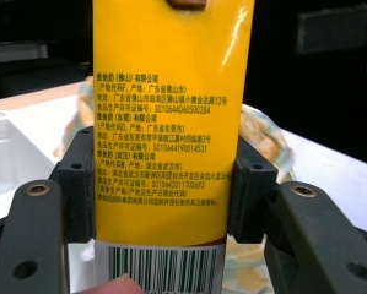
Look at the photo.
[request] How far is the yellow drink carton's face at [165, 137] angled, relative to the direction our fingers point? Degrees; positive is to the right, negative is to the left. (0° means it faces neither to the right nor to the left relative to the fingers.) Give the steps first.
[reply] Normal (right, down, forward): x=0.16, y=0.18, z=-0.97
Fingers: x=-0.16, y=-0.30, z=0.94
Result: 0
